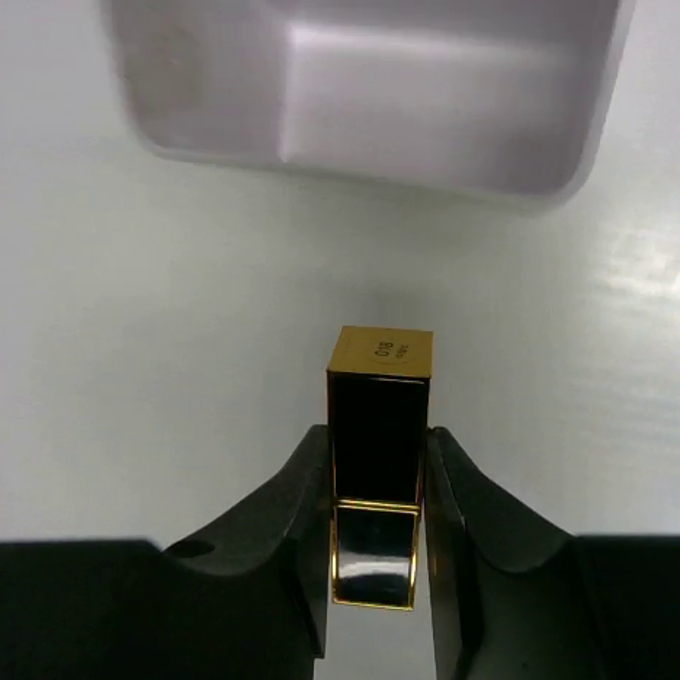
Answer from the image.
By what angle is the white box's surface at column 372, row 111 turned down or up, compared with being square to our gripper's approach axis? Up by 34 degrees.
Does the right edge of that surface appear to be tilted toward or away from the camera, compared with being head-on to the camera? Toward.
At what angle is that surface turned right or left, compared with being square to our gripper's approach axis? Left by 18 degrees.
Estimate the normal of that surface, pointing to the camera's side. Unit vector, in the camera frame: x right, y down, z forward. (-0.33, 0.22, -0.92)
